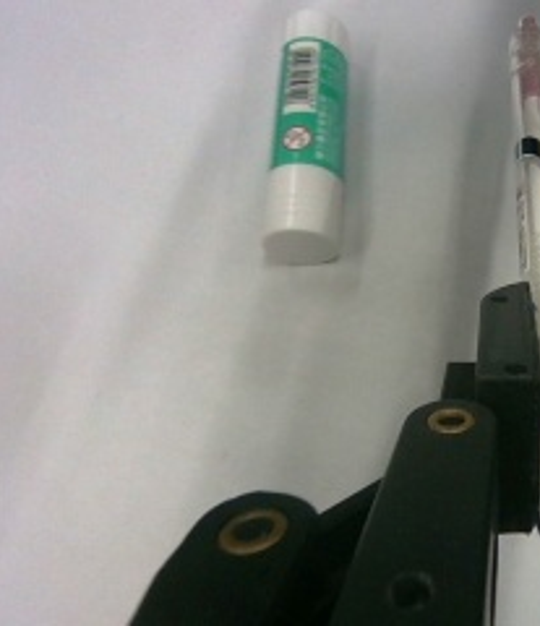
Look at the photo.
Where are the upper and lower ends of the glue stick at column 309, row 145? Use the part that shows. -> column 321, row 12 and column 298, row 266
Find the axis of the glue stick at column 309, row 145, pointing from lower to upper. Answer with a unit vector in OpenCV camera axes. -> [0.09, -0.93, 0.34]
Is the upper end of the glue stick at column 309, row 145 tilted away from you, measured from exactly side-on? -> Yes
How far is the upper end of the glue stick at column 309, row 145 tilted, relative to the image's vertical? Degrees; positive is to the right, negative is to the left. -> 5
